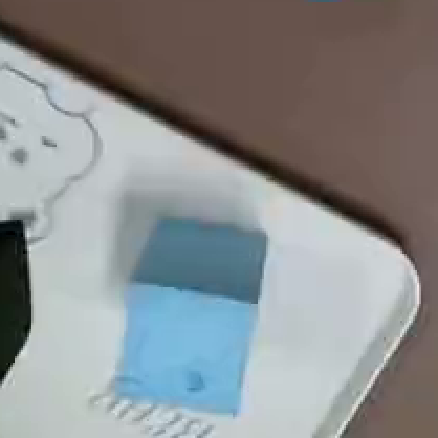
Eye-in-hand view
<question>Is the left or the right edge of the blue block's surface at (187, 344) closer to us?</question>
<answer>right</answer>
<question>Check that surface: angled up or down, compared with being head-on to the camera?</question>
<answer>down</answer>
